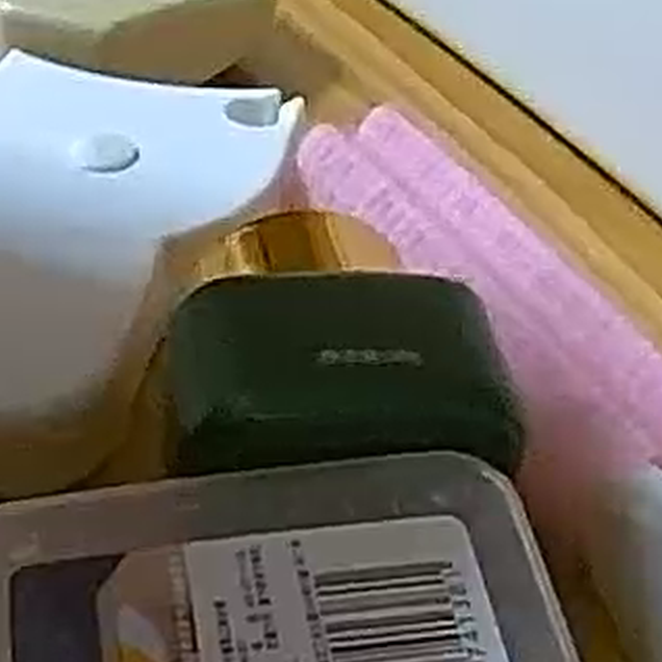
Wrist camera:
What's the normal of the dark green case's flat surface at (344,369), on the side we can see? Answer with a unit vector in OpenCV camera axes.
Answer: [0.08, -0.76, -0.64]
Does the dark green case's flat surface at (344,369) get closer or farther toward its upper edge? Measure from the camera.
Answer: Farther.
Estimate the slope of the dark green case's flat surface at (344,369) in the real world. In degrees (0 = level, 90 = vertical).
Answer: 2°.
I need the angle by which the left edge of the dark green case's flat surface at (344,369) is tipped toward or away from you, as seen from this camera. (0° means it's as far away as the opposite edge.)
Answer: 8° toward.
